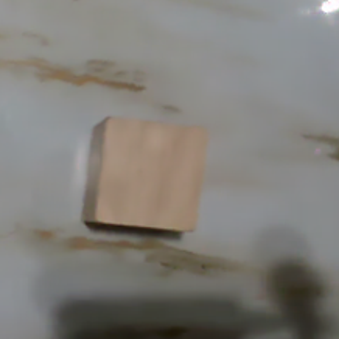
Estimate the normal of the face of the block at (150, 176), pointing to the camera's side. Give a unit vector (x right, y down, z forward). (0.27, -0.06, -0.96)
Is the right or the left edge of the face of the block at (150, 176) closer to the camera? Left.
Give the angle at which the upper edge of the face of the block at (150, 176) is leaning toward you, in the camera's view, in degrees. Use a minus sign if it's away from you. -3
